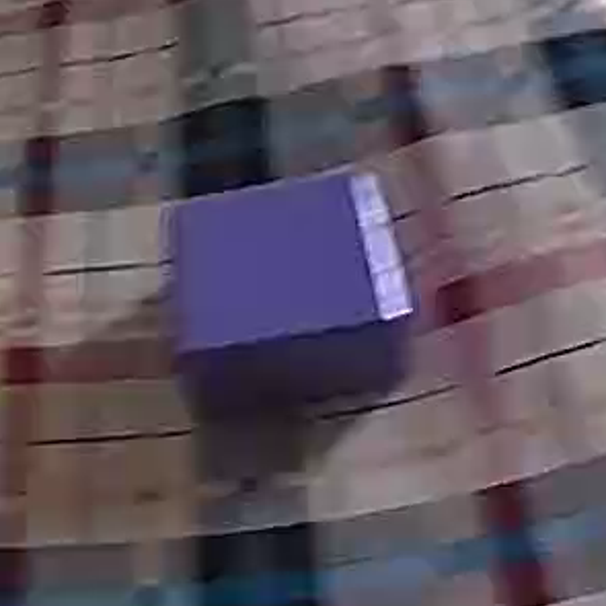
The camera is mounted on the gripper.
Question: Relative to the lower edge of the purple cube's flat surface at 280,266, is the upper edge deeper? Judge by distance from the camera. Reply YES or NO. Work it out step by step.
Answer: Normal (right, down, forward): (-0.11, -0.64, -0.76)
Result: YES

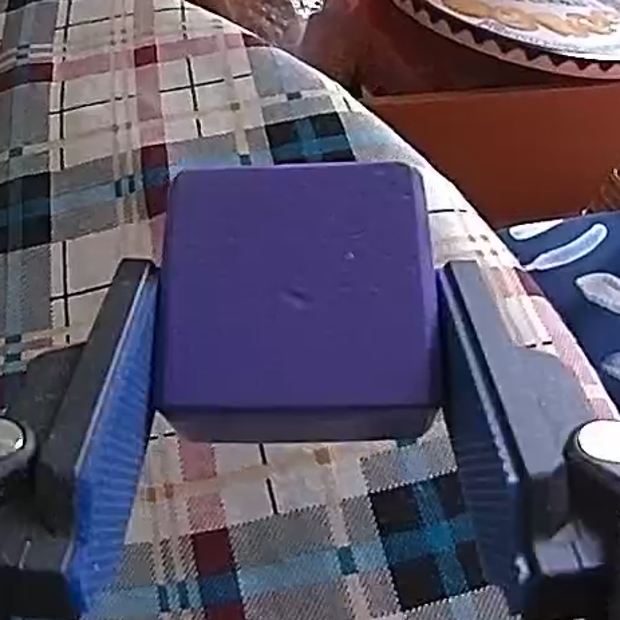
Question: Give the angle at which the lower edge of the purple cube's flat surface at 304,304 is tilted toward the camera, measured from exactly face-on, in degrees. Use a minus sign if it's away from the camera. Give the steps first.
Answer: Normal (right, down, forward): (-0.04, -0.37, -0.93)
Result: 22

